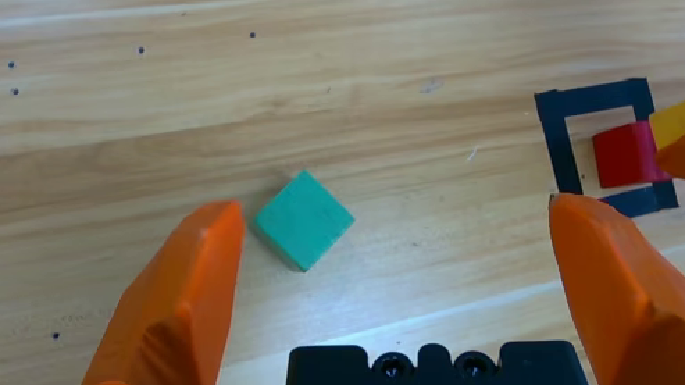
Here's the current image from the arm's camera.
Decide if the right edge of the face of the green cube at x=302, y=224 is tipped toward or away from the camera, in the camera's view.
away from the camera
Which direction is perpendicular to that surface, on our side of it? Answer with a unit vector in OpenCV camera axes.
x=0.22, y=-0.13, z=-0.97
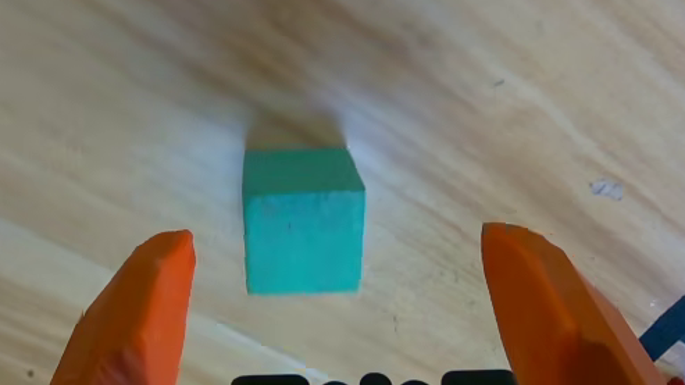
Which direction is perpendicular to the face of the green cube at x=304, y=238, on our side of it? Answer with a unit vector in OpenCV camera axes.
x=0.13, y=0.40, z=-0.91
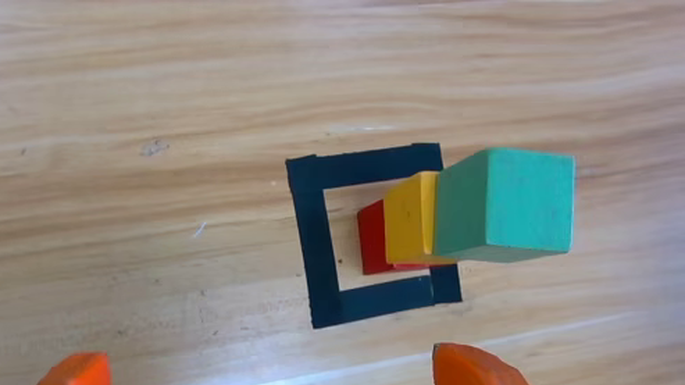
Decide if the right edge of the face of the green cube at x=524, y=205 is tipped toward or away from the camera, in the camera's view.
away from the camera
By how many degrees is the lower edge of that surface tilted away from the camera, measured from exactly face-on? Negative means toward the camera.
-7
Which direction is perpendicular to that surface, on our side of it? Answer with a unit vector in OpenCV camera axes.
x=0.30, y=-0.14, z=-0.94
